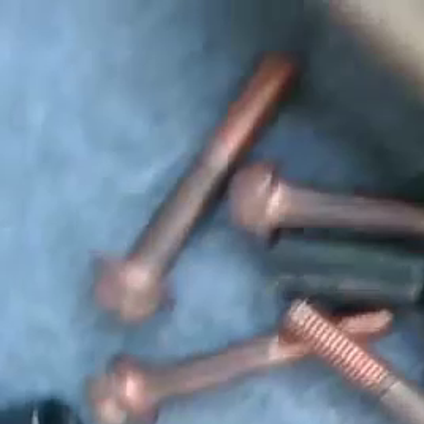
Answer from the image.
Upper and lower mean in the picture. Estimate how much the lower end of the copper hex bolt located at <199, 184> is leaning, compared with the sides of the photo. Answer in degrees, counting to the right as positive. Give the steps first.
Ends: lower <110, 313>; upper <287, 57>
Result: -35
